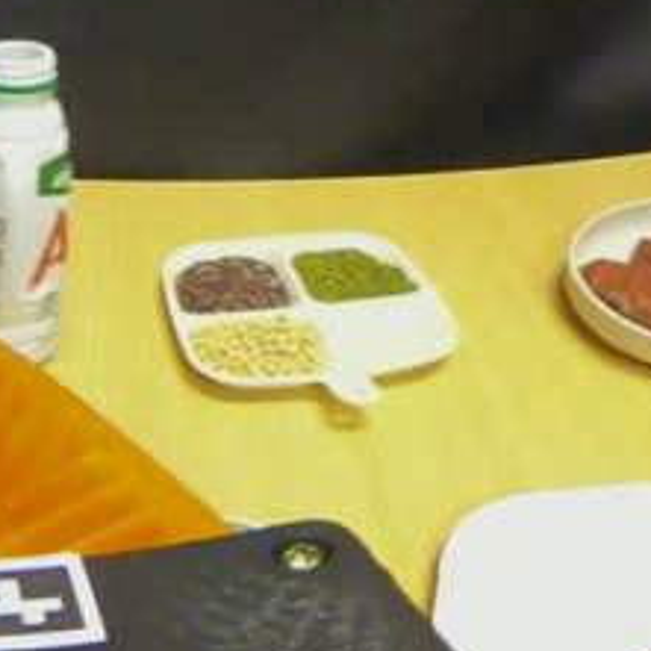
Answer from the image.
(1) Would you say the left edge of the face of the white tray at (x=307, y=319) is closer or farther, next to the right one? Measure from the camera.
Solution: Closer
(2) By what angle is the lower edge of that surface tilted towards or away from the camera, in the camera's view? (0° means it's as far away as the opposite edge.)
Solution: Towards by 53°
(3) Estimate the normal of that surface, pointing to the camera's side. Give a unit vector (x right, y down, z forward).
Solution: x=0.18, y=-0.78, z=-0.60
